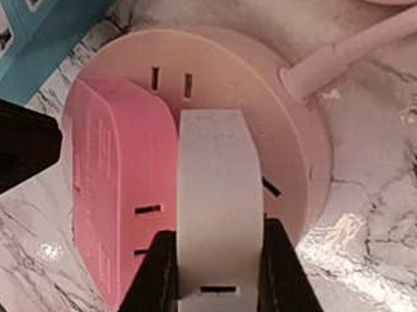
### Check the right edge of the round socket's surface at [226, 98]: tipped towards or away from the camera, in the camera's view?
Towards

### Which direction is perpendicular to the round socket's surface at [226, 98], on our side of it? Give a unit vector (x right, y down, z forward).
[-0.48, 0.20, -0.86]

